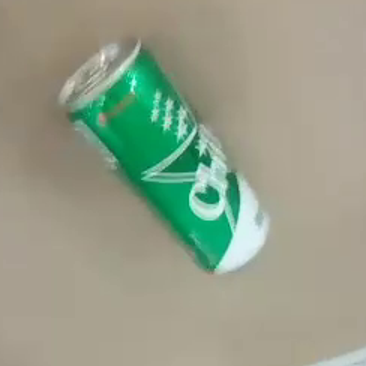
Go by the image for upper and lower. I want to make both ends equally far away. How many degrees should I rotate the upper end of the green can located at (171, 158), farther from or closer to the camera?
turn it farther from the camera by 23 degrees
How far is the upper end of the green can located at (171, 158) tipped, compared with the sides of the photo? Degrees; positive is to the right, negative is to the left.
-38
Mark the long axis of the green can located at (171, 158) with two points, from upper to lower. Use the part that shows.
(89, 58) and (248, 261)
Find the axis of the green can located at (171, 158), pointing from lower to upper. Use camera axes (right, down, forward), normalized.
(-0.55, -0.72, -0.42)
